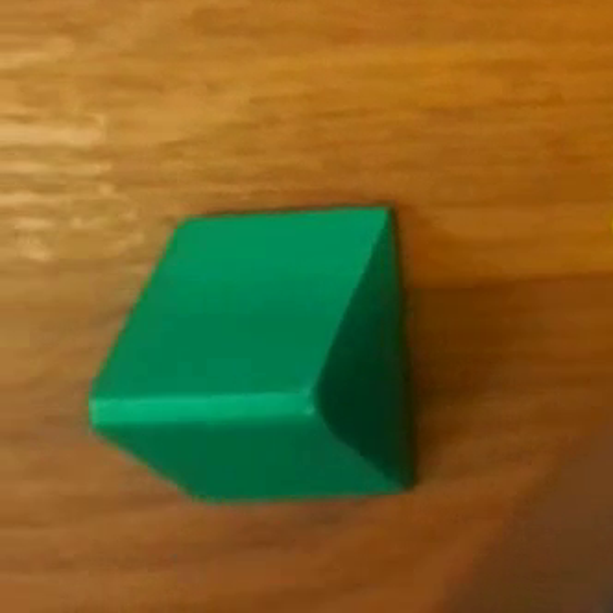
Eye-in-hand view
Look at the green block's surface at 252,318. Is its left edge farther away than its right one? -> yes
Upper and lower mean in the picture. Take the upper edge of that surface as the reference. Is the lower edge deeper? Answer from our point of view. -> no
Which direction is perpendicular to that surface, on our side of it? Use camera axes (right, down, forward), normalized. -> (-0.45, -0.57, -0.69)
